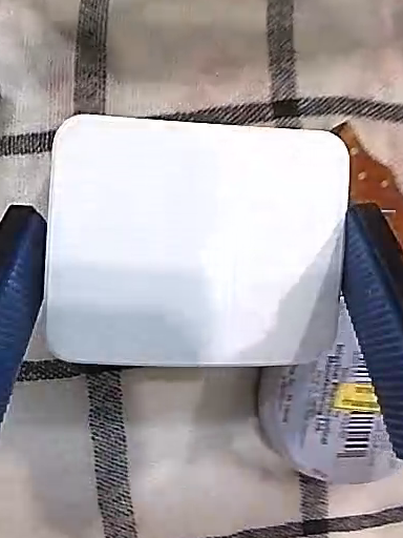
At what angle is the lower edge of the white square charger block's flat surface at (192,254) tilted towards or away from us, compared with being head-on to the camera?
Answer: 12 deg away
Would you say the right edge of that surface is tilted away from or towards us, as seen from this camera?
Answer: Away
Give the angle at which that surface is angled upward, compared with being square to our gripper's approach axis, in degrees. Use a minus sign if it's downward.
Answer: 21
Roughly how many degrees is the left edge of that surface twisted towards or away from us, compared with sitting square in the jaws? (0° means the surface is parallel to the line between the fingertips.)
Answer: 8 deg towards
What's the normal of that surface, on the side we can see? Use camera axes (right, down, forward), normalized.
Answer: [0.17, 0.22, -0.96]
